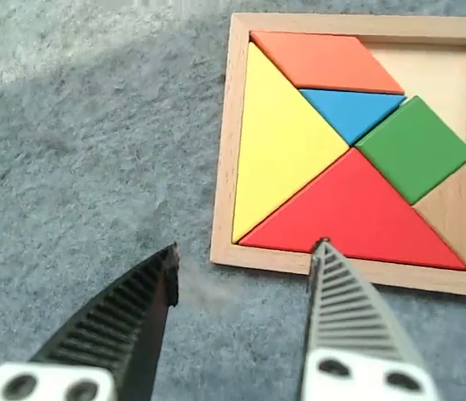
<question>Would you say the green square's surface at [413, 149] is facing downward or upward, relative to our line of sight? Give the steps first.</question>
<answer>Normal (right, down, forward): x=-0.04, y=-0.09, z=-1.00
Result: Upward.</answer>
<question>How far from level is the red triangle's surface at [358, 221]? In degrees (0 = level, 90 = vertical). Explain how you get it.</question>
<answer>Normal (right, down, forward): x=-0.03, y=-0.07, z=-1.00
Up: x=-0.05, y=-0.11, z=-0.99
Result: 2°.</answer>
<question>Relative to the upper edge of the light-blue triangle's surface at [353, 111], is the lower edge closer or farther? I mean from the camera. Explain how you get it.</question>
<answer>Normal (right, down, forward): x=-0.04, y=-0.10, z=-0.99
Result: Closer.</answer>
